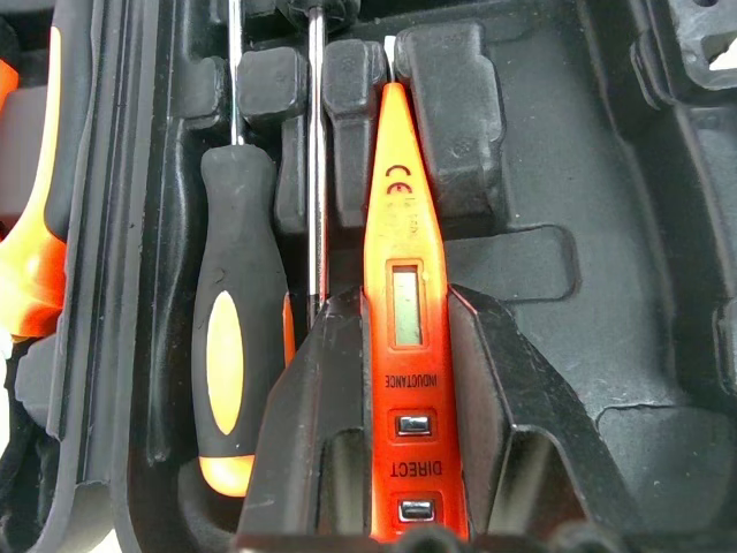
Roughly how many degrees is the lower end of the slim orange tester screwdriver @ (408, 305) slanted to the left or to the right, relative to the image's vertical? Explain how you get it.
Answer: Ends: lower (421, 540); upper (395, 82)
Result: to the right by 3 deg
